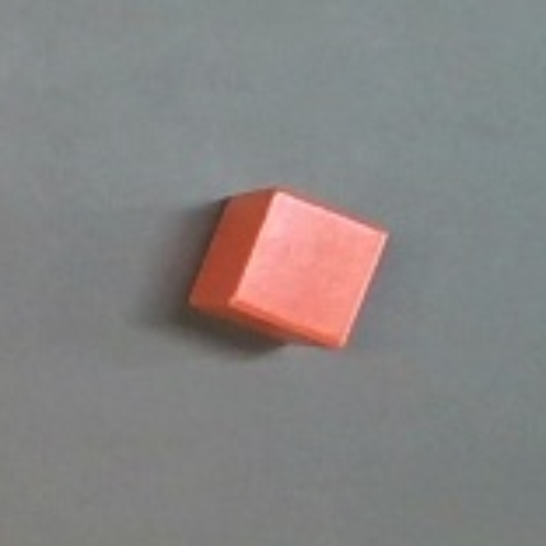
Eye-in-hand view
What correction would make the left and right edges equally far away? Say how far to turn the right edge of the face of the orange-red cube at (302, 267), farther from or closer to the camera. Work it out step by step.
Normal (right, down, forward): (0.40, 0.03, -0.91)
Result: turn it 25 degrees closer to the camera
